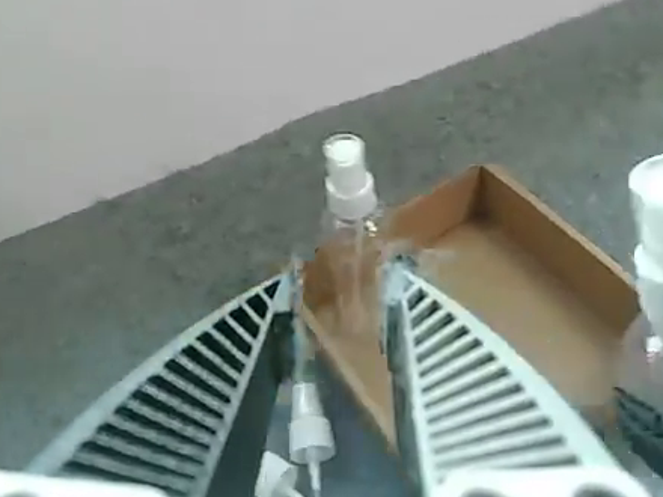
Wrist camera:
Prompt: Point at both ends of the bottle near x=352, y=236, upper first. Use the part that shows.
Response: x=347, y=134 and x=357, y=341

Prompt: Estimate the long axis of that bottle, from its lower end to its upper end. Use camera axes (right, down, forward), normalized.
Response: [-0.05, -0.59, -0.81]

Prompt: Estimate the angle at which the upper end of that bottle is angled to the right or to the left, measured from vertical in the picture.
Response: 3° to the left

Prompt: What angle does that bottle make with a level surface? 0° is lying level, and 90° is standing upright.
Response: 83°

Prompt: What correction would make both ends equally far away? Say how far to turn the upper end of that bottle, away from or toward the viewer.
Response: turn it 55° away from the viewer

